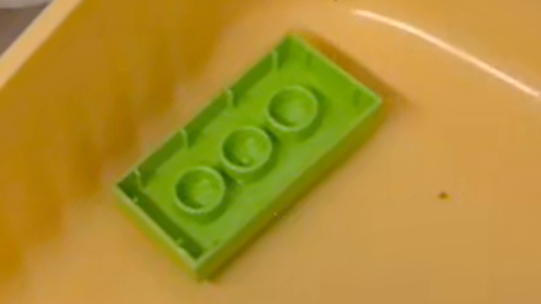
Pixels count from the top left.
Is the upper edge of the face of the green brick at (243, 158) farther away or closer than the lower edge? farther away
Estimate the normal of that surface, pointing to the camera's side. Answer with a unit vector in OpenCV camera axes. [0.00, -0.52, -0.85]
